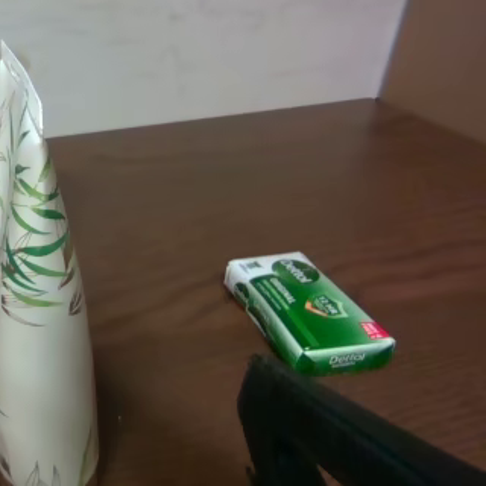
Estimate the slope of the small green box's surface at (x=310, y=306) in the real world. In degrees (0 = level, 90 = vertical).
3°
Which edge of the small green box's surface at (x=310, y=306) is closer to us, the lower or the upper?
the lower edge
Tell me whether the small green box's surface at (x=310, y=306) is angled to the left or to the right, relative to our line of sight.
to the right
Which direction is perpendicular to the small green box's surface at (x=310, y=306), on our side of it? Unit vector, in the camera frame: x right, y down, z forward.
(0.15, -0.79, -0.60)
